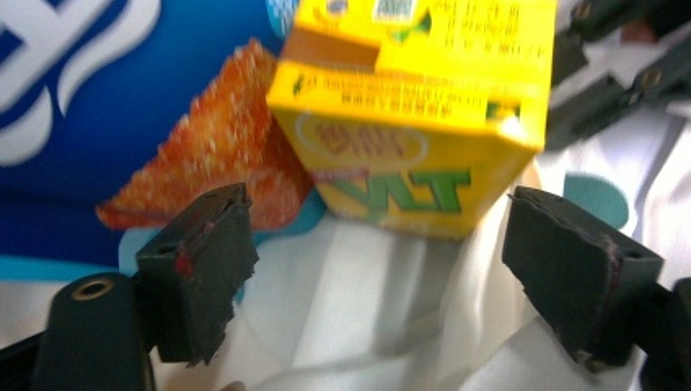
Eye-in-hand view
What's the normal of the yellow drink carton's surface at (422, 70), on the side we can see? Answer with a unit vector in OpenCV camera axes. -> x=-0.15, y=-0.26, z=-0.95
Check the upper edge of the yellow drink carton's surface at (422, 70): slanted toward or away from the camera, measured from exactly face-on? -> Away.
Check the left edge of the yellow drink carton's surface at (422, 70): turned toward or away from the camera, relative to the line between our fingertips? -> Away.
